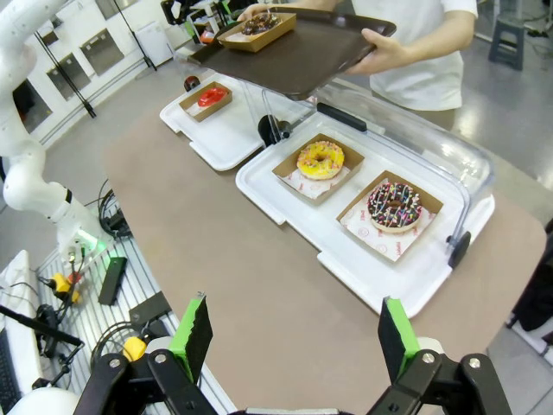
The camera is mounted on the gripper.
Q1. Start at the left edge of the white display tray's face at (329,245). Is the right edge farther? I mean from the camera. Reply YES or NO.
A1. NO

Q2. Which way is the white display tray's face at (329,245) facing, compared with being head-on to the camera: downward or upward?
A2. up

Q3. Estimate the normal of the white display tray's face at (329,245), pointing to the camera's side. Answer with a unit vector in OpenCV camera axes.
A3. (-0.28, -0.57, -0.77)

